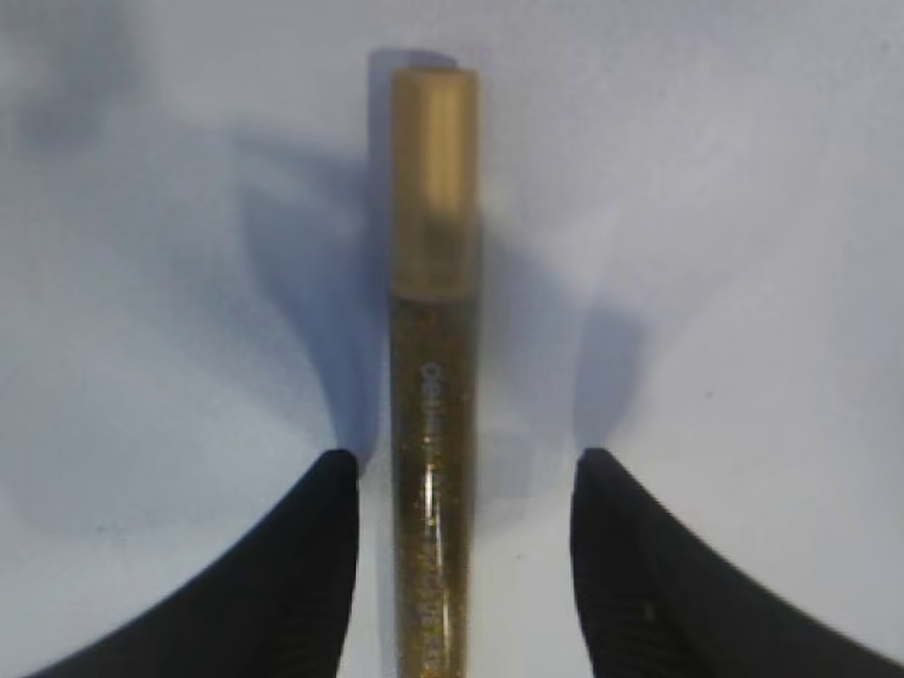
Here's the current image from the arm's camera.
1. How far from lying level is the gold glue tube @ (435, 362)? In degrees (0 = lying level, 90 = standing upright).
5 degrees
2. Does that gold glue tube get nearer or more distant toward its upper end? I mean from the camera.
Nearer
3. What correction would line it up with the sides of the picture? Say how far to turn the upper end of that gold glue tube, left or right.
0 degrees
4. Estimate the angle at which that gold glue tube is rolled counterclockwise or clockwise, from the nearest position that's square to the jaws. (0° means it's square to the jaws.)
0 degrees
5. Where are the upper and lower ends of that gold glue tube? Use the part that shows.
(435, 68) and (433, 677)
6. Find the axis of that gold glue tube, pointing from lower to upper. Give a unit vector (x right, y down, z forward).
(0.01, -0.94, -0.35)
